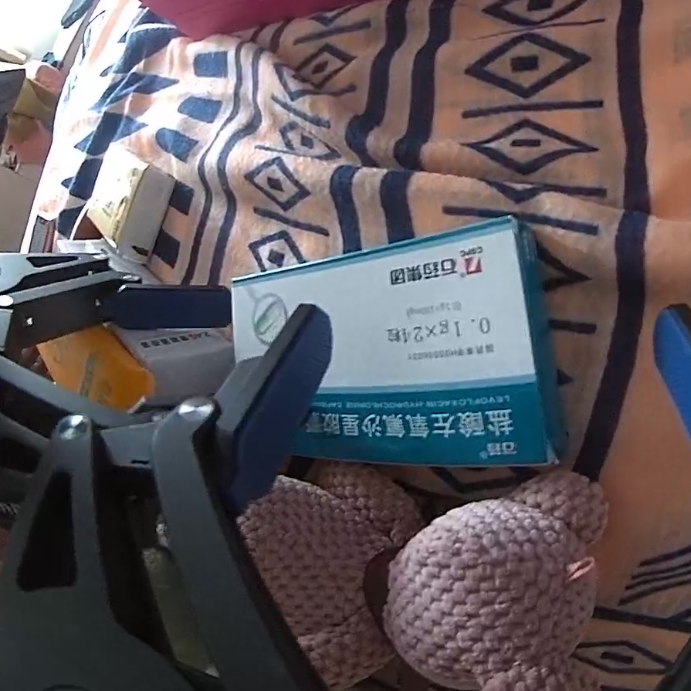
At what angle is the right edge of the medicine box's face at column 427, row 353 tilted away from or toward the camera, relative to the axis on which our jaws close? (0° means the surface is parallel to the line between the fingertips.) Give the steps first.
Normal (right, down, forward): (-0.64, 0.03, -0.77)
Line between the fingertips: (0.96, 0.05, -0.29)
Result: 23° toward
